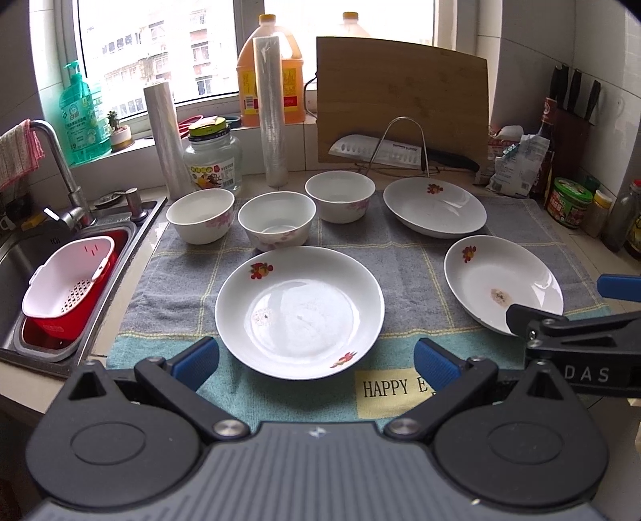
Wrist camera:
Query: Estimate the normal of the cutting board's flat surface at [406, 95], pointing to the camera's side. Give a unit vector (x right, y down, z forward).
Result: x=0.04, y=0.39, z=-0.92
